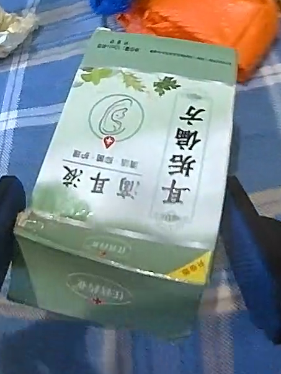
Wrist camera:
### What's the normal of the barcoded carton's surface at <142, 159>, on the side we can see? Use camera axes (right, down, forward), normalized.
x=-0.06, y=-0.34, z=-0.94

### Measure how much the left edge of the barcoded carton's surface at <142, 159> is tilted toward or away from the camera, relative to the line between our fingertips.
7 degrees away from the camera.

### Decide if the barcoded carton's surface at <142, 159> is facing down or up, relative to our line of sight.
Up.

